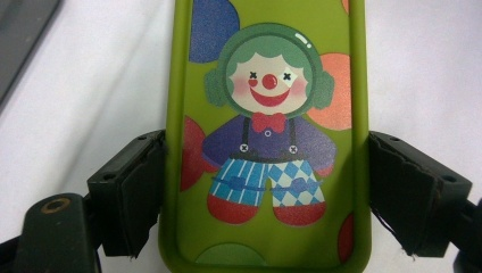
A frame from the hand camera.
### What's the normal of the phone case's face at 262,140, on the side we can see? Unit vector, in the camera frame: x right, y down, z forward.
x=-0.01, y=-0.11, z=-0.99

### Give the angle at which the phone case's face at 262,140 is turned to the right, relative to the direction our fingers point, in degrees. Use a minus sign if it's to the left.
-1

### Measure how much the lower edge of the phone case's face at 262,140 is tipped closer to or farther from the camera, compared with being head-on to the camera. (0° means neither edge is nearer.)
5° closer to the camera.

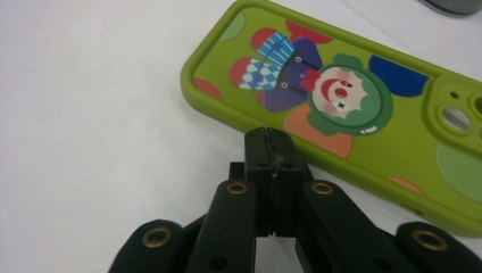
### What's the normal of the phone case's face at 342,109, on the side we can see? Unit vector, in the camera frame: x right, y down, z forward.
x=0.03, y=-0.39, z=-0.92

